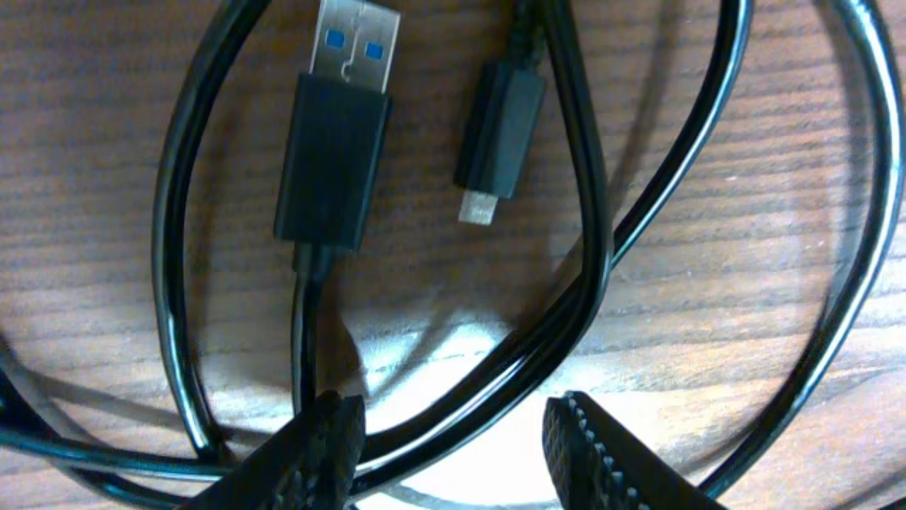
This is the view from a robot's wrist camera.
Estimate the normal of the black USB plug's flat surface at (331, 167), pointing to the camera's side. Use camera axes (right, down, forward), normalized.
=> (0.13, 0.31, -0.94)
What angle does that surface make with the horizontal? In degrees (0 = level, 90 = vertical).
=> 4 degrees.
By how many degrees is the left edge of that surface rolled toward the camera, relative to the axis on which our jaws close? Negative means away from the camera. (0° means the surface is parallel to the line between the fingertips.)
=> 8
